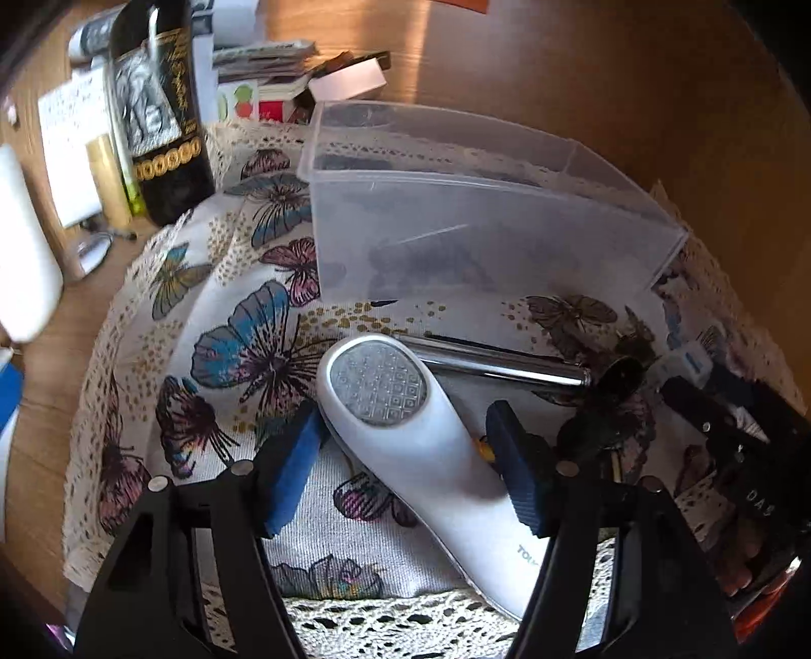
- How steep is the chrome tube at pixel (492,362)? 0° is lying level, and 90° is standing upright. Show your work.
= Ends: left (390,342); right (593,381)
Axis, right to left (right, down, forward): (-0.98, -0.20, 0.00)
Up: (0.14, -0.61, -0.78)
Result: 1 deg
